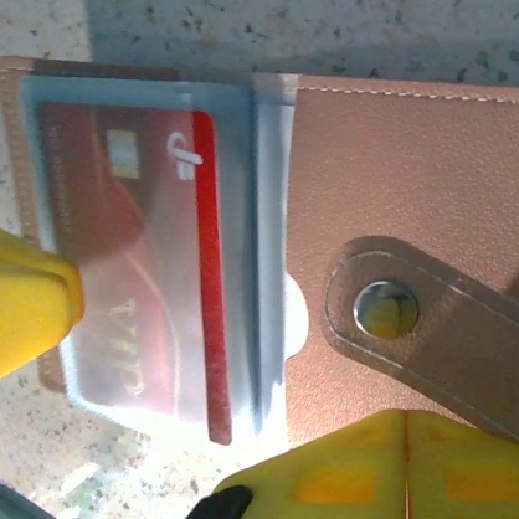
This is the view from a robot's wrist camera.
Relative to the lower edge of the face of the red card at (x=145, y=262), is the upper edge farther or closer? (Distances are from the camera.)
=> closer
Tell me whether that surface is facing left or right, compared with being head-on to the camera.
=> left
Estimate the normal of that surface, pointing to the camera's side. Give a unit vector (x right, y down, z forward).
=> x=-0.60, y=0.22, z=-0.77
